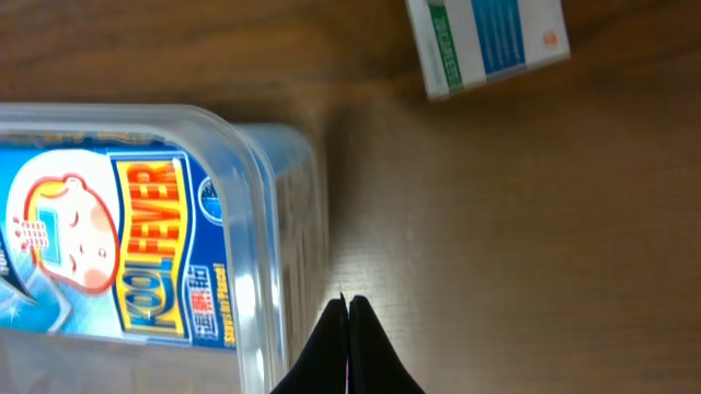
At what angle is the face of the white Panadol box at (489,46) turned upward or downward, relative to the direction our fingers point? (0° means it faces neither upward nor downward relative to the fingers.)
0 degrees

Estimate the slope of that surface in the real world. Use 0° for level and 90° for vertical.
10 degrees

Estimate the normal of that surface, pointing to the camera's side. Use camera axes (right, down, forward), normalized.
[-0.16, 0.41, -0.90]

